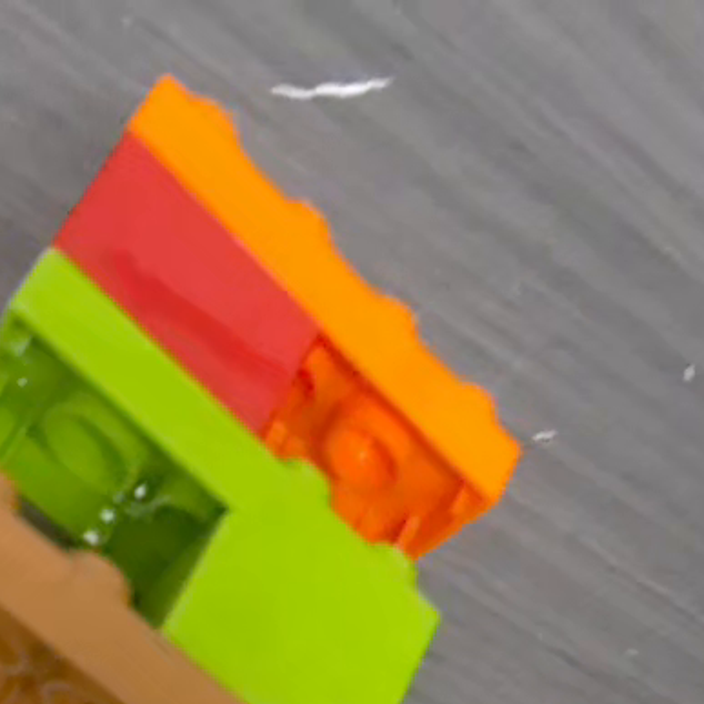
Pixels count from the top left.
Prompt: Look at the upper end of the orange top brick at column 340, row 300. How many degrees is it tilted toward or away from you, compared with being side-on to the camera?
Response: toward by 8°

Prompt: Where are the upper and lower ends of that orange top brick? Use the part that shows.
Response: column 146, row 97 and column 512, row 480

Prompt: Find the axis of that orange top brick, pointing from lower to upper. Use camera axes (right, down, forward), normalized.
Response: [-0.75, -0.64, -0.16]

